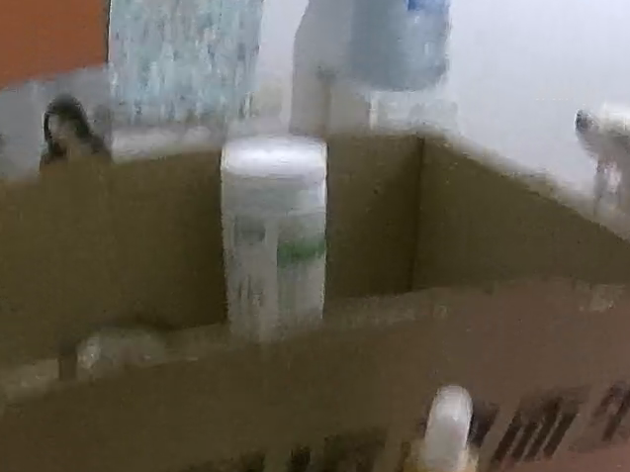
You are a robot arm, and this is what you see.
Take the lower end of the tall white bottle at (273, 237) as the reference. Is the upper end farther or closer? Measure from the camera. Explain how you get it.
Ends: upper (269, 137); lower (277, 338)
Axis, lower to upper (right, down, forward): x=-0.01, y=-0.95, z=-0.32
Result: Closer.
